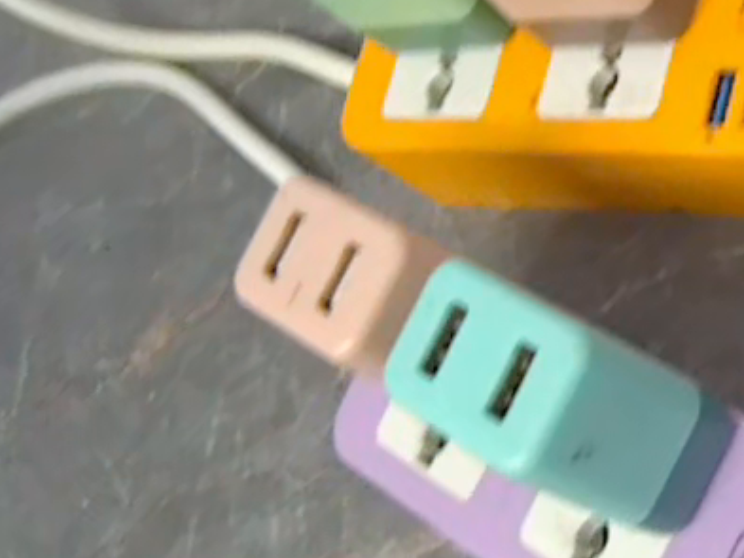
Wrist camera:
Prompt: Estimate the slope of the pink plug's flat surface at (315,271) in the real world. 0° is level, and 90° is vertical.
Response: 3 deg

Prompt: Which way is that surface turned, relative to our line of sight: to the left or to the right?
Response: to the left

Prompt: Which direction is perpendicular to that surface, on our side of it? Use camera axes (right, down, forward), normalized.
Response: [-0.72, -0.30, -0.63]

